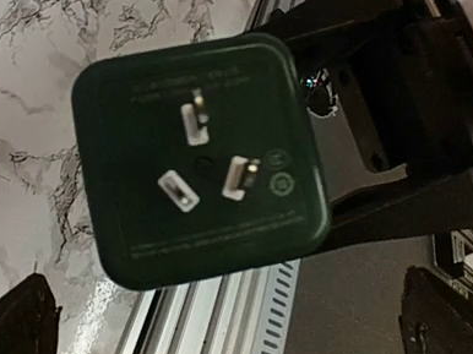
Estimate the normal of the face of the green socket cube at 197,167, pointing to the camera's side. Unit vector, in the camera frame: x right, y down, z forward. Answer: [0.11, -0.01, -0.99]
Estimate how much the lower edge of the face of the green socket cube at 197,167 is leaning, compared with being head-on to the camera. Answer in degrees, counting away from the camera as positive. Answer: -2
